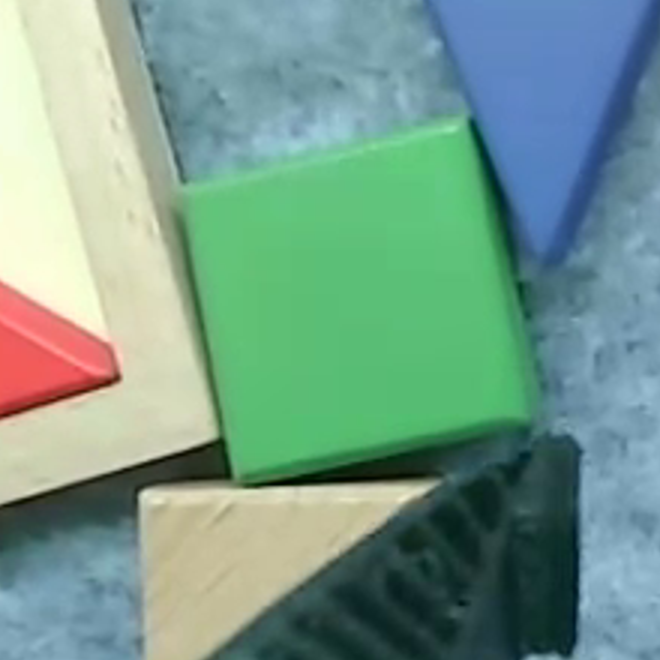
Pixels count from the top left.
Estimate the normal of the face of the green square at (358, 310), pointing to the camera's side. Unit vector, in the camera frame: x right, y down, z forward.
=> [-0.37, 0.04, -0.93]
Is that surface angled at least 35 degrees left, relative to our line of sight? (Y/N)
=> N
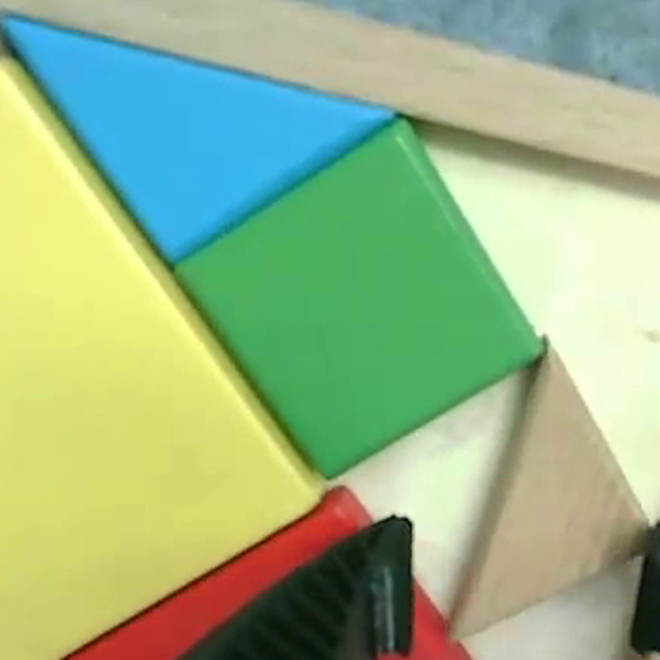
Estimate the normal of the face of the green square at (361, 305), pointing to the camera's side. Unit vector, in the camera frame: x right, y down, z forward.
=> [-0.19, 0.21, -0.96]
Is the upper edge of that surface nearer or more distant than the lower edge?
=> Nearer
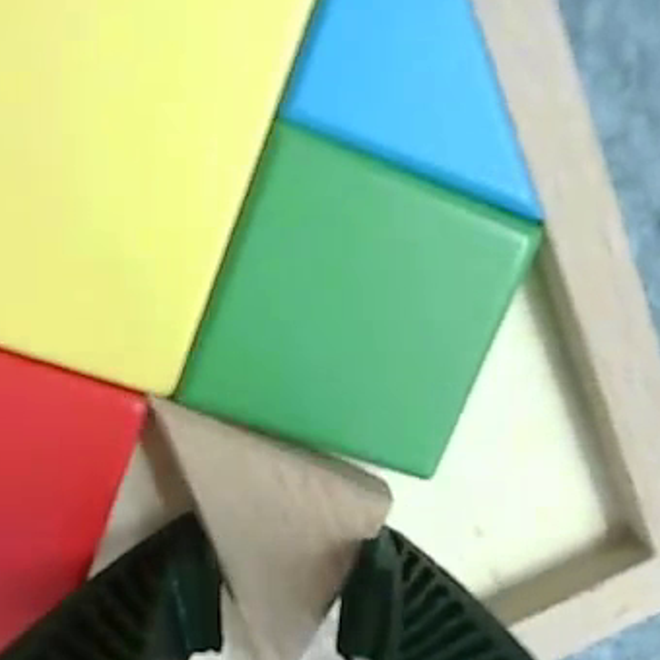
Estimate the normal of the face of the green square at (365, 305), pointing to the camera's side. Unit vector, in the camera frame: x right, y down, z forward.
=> [0.17, 0.24, -0.96]
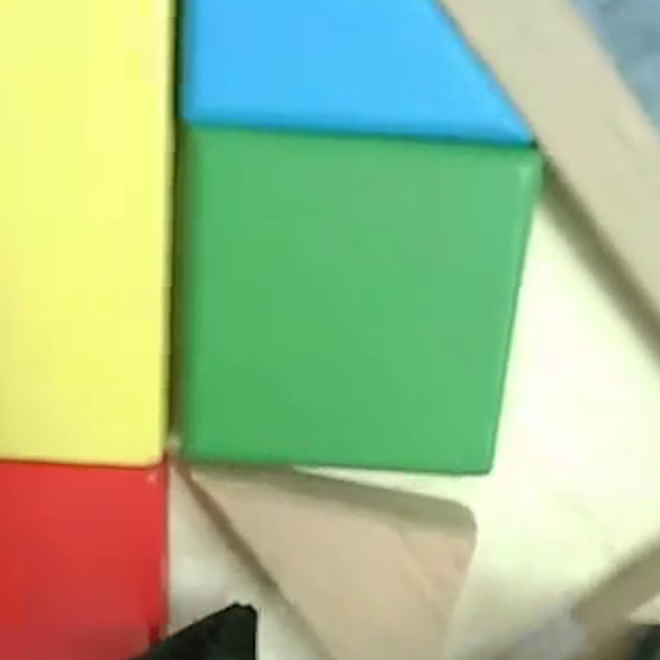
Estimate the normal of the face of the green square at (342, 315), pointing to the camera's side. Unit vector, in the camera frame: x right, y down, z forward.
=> [-0.01, 0.25, -0.97]
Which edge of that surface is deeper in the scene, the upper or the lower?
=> Lower
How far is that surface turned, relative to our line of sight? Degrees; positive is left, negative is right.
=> 0
